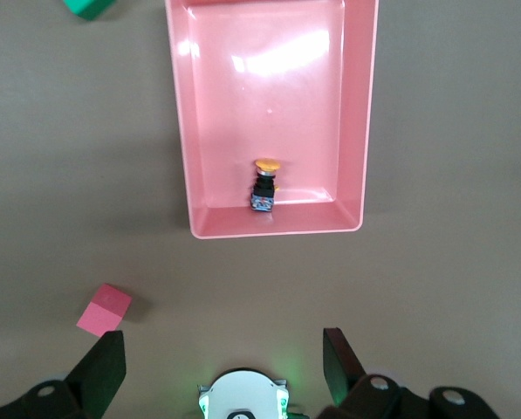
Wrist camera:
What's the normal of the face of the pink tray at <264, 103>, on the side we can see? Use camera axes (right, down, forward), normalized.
x=0.04, y=0.36, z=-0.93
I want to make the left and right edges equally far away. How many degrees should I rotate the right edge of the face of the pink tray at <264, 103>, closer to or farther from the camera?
turn it 3 degrees closer to the camera
